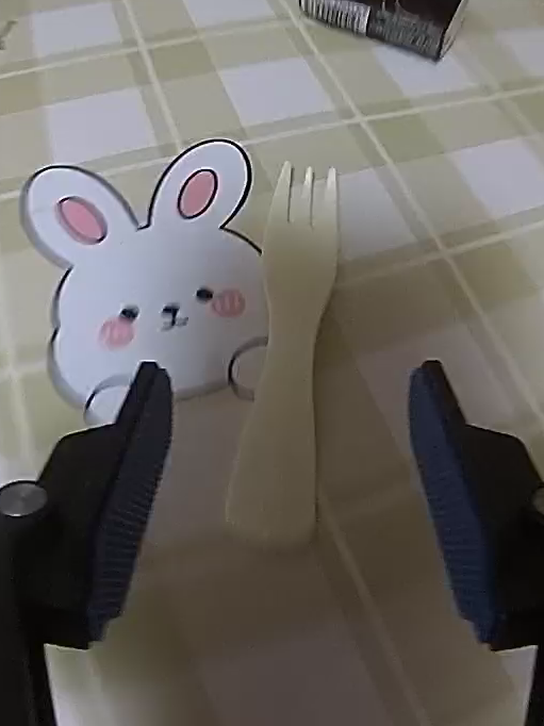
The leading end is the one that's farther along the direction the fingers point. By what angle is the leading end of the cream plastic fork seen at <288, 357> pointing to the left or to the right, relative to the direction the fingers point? 7° to the right
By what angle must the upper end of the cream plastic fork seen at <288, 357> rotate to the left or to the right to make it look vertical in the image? turn it 6° to the left
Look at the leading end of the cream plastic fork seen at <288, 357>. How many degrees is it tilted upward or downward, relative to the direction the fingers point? 34° upward
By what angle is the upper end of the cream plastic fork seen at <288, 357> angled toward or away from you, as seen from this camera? 30° away from me
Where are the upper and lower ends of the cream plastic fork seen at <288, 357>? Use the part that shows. <308, 166> and <267, 547>
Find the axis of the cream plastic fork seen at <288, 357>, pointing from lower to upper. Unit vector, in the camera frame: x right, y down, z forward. (0.11, -0.89, 0.45)
